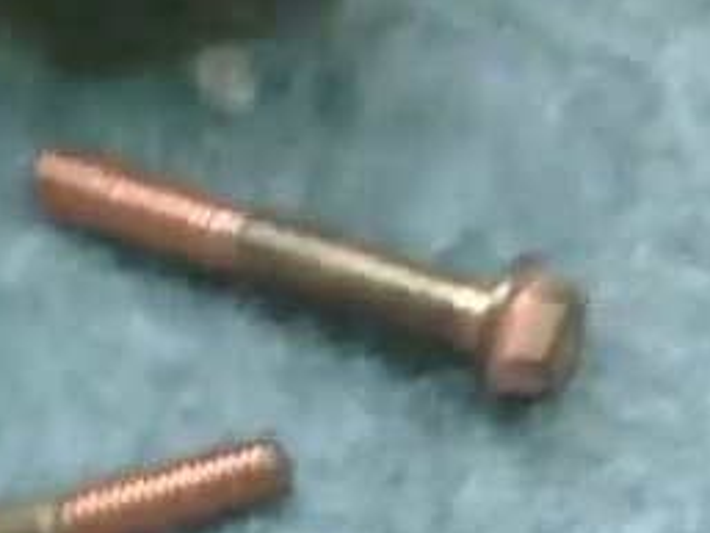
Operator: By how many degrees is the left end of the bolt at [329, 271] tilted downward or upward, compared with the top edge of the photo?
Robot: up by 17 degrees
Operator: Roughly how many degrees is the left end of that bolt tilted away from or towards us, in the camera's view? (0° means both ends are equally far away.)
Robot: away by 26 degrees
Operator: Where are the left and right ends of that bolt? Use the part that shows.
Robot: [32, 179] and [581, 350]
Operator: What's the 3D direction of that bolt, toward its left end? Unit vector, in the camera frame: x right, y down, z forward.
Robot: [-0.88, -0.26, 0.41]
